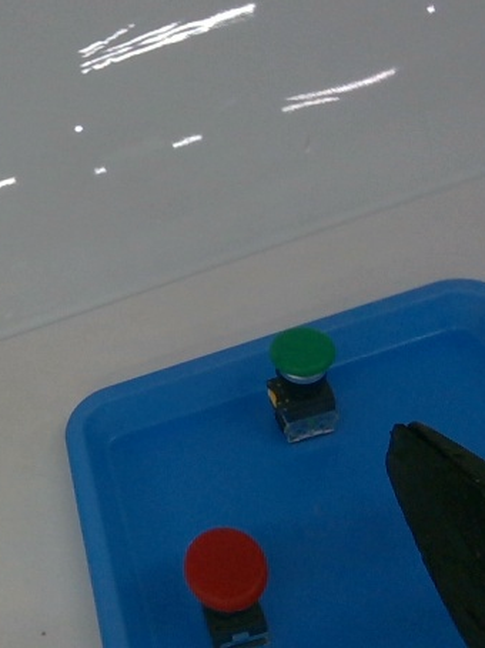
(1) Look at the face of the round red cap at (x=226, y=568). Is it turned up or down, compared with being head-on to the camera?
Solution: up
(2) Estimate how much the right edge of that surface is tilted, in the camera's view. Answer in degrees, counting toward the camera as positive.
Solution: 1
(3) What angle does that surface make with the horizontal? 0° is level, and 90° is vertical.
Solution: 6 deg
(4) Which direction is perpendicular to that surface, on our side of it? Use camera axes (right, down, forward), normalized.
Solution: x=-0.01, y=-0.69, z=-0.72
